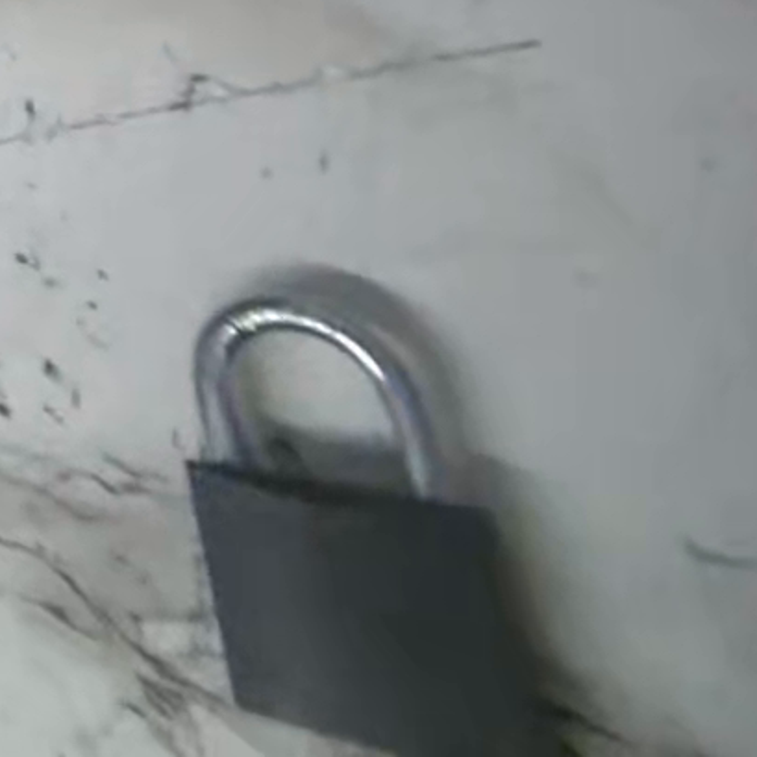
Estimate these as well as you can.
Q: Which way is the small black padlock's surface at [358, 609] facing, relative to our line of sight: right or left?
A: left
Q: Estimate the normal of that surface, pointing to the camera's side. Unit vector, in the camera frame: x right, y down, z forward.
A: (-0.23, 0.01, -0.97)
